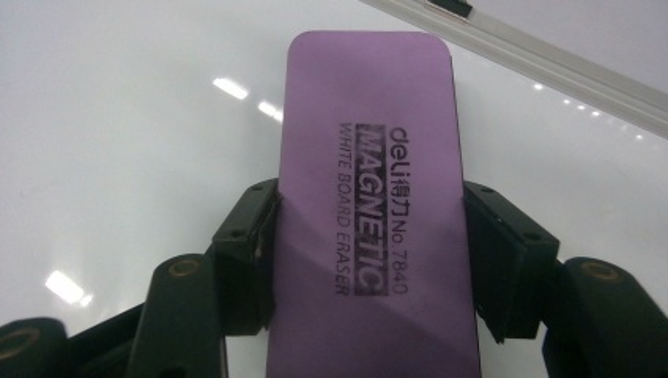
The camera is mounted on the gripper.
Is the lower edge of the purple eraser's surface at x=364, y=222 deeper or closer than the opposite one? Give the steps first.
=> Normal (right, down, forward): x=-0.02, y=-0.27, z=-0.96
Result: closer
